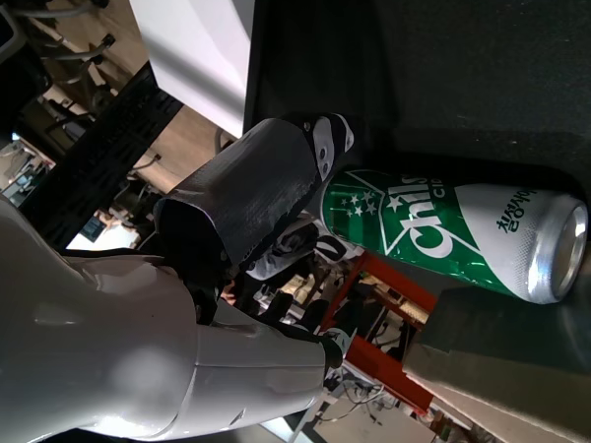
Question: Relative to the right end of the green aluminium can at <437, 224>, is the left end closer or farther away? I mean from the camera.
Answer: farther away

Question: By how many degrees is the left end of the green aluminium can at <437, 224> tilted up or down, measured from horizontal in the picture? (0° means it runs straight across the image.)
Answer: 12 degrees up

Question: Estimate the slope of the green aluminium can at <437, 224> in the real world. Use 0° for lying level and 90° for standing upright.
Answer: 1 degree

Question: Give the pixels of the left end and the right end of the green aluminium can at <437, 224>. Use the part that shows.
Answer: <321, 200> and <583, 254>

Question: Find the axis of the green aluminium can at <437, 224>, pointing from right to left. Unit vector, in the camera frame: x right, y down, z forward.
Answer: [-0.68, -0.19, 0.71]

